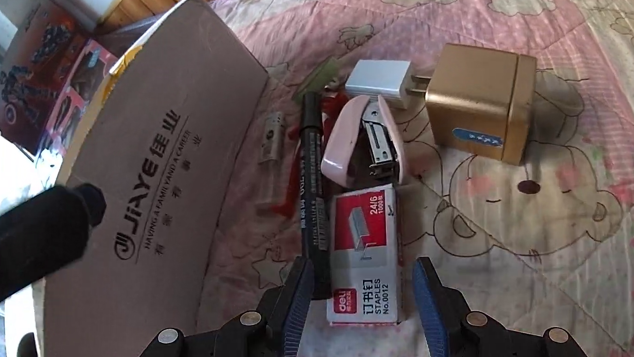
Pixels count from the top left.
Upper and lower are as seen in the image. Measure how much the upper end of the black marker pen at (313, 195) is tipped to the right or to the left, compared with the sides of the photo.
left by 4°

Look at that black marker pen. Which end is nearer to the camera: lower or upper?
lower

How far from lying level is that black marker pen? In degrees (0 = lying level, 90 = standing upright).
3°

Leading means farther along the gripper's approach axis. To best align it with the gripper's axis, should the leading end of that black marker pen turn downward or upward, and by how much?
turn it down by 50°

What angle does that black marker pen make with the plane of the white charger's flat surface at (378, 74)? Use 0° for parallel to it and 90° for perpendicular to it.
3°

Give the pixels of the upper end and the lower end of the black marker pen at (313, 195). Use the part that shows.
(308, 92) and (322, 299)

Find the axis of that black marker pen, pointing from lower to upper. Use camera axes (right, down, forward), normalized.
x=-0.06, y=-0.88, z=0.47

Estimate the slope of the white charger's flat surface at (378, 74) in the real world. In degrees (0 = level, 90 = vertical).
1°

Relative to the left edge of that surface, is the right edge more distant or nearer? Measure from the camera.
nearer

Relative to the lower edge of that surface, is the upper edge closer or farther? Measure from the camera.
farther

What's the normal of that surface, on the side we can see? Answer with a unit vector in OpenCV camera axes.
x=-0.49, y=-0.42, z=-0.76

